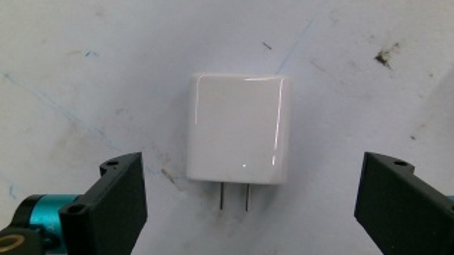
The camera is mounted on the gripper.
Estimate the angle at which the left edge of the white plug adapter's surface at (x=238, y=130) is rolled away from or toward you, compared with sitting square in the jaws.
away by 6 degrees
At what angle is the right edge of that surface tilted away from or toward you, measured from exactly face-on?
toward by 4 degrees
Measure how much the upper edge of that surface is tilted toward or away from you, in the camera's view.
away by 6 degrees
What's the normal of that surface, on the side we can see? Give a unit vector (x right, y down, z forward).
[-0.10, -0.11, -0.99]
